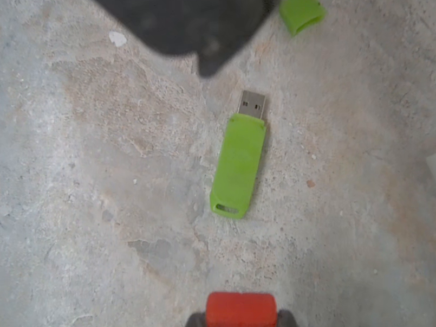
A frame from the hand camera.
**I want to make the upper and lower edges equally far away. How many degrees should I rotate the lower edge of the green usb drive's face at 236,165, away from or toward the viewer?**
Turn it away from the viewer by 6°

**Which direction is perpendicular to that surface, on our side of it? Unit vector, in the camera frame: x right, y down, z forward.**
[-0.01, -0.11, -0.99]

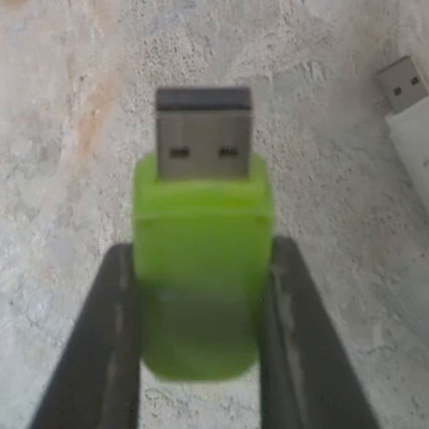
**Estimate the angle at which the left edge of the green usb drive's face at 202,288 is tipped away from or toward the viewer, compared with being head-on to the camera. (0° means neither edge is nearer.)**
Toward the viewer by 2°

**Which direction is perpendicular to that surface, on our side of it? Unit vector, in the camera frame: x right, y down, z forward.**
[0.04, 0.63, -0.78]

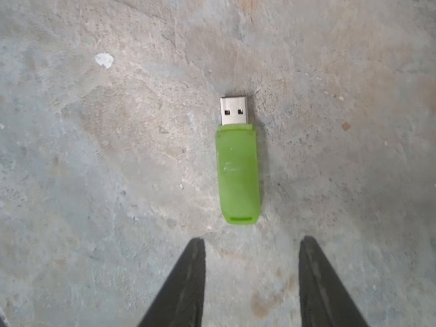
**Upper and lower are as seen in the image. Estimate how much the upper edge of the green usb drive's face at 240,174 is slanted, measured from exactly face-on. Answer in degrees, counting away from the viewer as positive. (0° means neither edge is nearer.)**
-20

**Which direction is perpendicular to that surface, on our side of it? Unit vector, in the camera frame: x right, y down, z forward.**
[-0.18, 0.31, -0.93]

